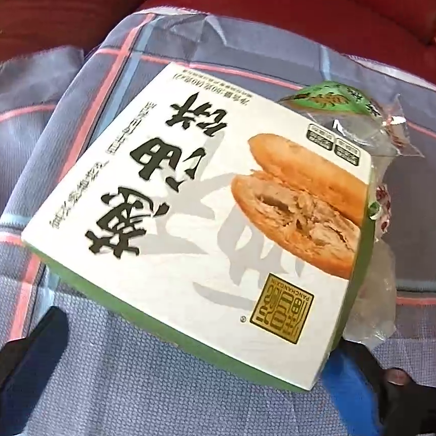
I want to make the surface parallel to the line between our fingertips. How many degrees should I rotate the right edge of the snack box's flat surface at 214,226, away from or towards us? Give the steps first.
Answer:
Normal (right, down, forward): [0.17, -0.45, -0.88]
Line between the fingertips: [0.99, 0.01, 0.12]
Result: turn it towards us by 3°
